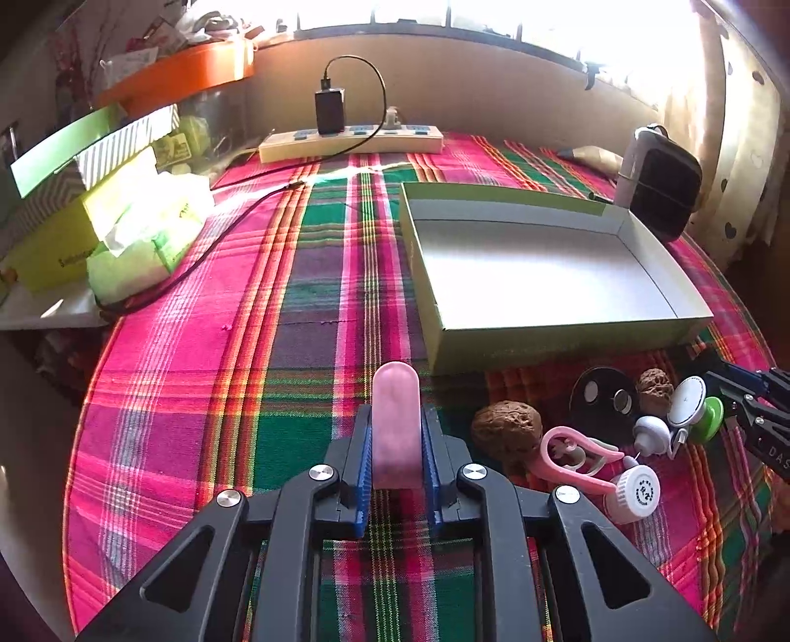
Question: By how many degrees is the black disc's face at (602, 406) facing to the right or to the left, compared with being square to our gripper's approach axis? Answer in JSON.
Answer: {"direction": "left", "degrees": 3}

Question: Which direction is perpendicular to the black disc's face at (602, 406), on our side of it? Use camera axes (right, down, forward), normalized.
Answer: [-0.04, -0.21, -0.98]

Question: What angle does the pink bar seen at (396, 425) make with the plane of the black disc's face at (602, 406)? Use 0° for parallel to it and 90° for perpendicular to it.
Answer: 20°

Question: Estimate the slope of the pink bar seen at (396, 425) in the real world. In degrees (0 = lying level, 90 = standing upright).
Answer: 9°

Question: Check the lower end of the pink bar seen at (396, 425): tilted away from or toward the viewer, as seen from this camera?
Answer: toward

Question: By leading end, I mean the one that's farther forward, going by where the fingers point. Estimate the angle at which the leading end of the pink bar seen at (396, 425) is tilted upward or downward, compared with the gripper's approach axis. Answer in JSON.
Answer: {"direction": "up", "degrees": 46}

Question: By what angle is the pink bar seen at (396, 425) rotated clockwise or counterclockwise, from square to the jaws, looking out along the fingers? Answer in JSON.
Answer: {"direction": "CCW", "degrees": 1}

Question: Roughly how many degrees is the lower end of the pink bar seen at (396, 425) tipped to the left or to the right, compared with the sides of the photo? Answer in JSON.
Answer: {"direction": "right", "degrees": 1}

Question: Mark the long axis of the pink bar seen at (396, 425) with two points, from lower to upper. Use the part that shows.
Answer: (397, 488) and (395, 361)

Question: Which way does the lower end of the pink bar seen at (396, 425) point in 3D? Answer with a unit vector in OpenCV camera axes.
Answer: [0.01, 0.85, -0.53]

